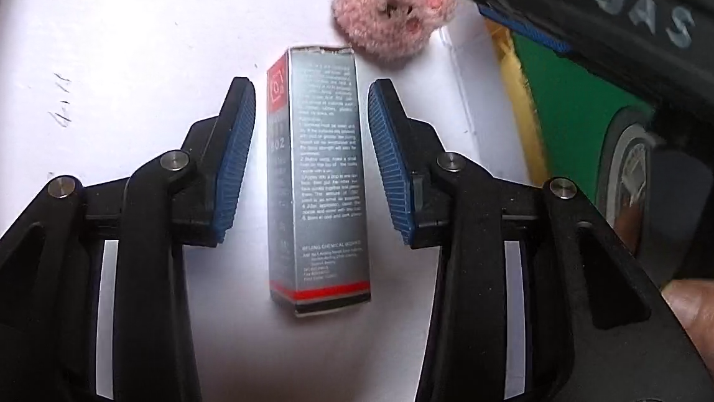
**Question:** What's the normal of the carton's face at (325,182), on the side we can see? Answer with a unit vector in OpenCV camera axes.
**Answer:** (0.39, 0.00, -0.92)

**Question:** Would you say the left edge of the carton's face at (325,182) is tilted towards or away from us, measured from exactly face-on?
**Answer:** towards

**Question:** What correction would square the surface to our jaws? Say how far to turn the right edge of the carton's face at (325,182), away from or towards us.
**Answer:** turn it 15° towards us

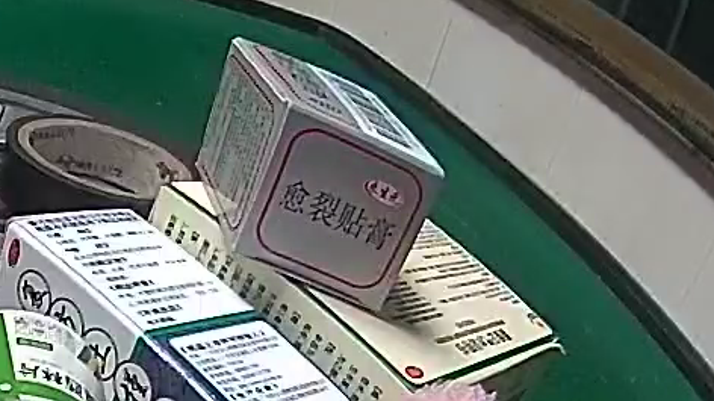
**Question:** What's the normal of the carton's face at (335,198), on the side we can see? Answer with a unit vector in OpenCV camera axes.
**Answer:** (0.34, 0.41, -0.85)

